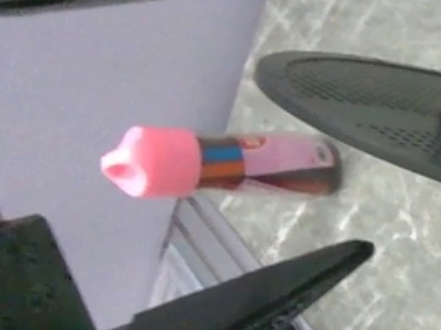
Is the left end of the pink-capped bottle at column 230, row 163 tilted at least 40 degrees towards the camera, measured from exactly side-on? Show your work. Ends: left column 101, row 161; right column 341, row 165
Axis, right to left (right, down, forward): (-0.91, -0.02, -0.41)
Result: no
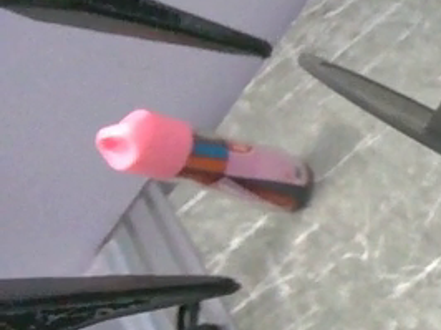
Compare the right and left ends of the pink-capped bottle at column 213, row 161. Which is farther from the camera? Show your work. Ends: right column 313, row 188; left column 98, row 131
Axis, left to right (right, down, forward): (0.85, 0.27, 0.44)
Result: right
